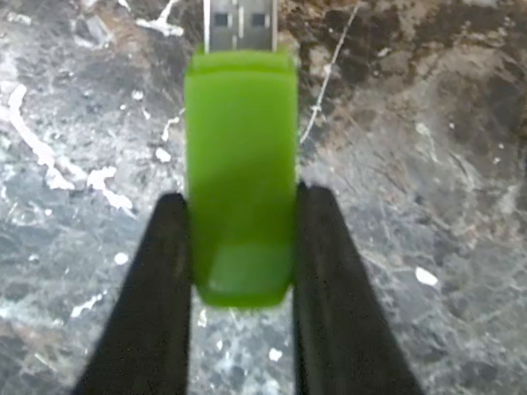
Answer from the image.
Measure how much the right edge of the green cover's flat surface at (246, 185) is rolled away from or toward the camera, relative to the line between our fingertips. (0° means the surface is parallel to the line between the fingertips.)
Away from the camera by 2 degrees
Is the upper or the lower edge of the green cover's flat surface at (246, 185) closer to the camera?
The upper edge
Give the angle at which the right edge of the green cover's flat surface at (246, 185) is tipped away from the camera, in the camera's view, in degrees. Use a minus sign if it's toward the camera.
2
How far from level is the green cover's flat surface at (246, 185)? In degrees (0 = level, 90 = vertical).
5 degrees
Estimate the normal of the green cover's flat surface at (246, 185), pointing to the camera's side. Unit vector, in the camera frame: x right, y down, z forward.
[0.06, 0.51, -0.86]
